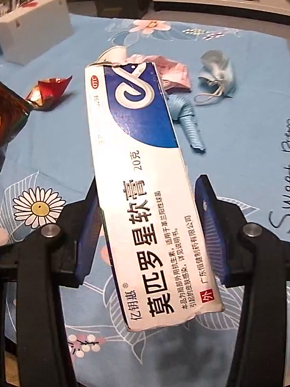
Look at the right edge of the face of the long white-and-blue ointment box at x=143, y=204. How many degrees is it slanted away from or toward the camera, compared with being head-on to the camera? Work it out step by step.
Normal (right, down, forward): [0.07, -0.27, -0.96]
Result: 4 degrees away

